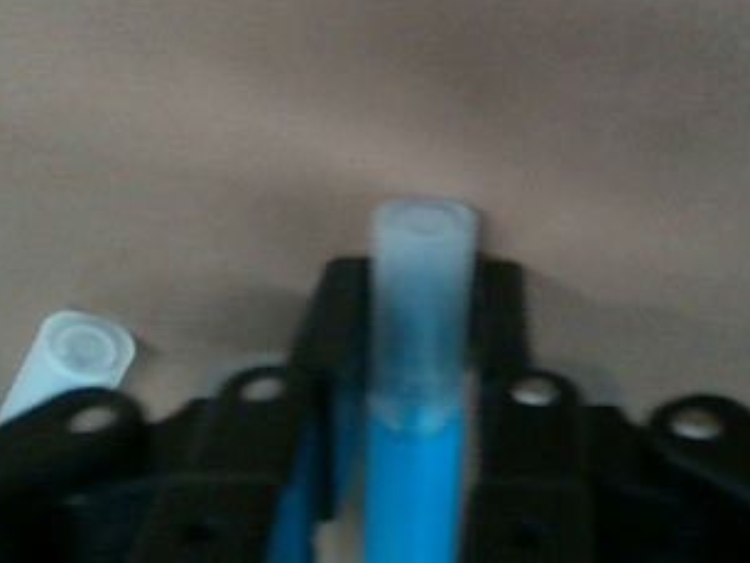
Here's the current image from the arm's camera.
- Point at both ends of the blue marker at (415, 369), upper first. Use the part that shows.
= (421, 200) and (408, 562)
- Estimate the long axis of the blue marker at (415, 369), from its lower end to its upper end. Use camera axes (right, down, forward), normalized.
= [0.02, -0.94, -0.35]
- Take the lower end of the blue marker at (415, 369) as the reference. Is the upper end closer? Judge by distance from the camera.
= yes
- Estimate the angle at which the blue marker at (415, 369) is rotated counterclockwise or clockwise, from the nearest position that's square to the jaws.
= 3° clockwise
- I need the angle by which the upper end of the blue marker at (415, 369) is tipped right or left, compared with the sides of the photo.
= 2° right
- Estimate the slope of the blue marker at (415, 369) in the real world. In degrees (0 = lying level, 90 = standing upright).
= 10°
